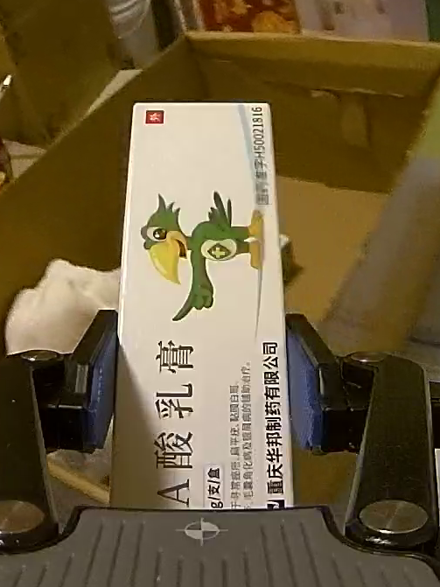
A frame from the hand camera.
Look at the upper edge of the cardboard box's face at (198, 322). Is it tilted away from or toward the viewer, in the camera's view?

Away.

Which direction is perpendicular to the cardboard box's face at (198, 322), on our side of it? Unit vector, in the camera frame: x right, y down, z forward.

(0.01, -0.40, -0.92)

